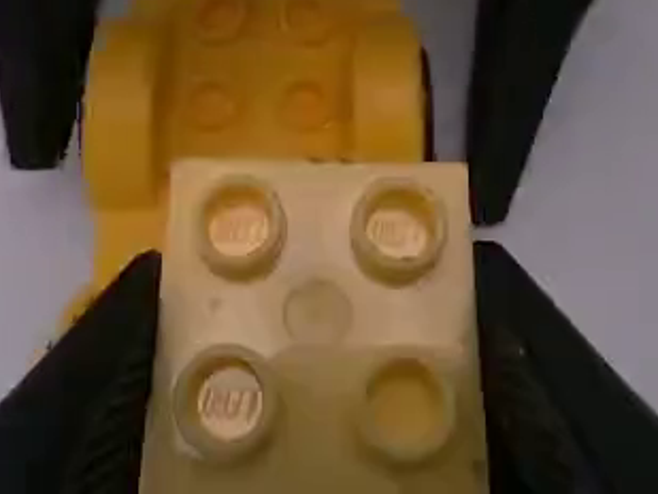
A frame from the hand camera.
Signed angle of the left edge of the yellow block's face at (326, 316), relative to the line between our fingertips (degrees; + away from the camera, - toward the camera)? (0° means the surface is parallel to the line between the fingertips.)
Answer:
1
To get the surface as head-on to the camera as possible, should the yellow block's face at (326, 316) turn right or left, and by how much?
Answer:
0 deg
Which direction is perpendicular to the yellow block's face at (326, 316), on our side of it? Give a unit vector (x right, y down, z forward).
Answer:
[0.00, -0.13, -0.99]
